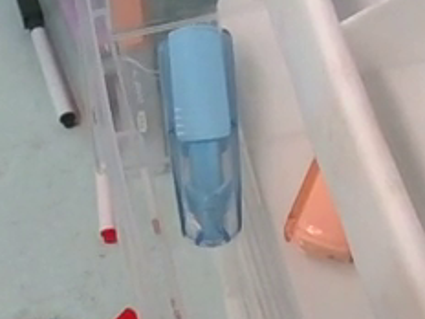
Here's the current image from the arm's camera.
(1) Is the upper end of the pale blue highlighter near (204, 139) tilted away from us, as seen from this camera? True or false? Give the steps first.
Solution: Ends: upper (194, 25); lower (213, 246)
Axis, lower to upper (right, down, forward): x=-0.10, y=-0.89, z=0.45
Result: true
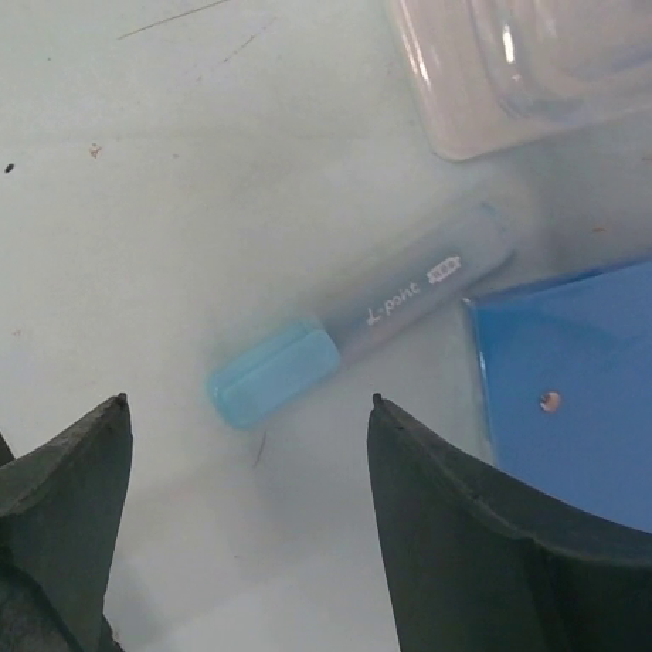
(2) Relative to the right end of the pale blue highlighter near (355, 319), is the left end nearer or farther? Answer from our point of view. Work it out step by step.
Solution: Ends: left (217, 409); right (504, 222)
Axis, right to left (right, down, forward): x=-0.82, y=0.53, z=-0.22
Result: nearer
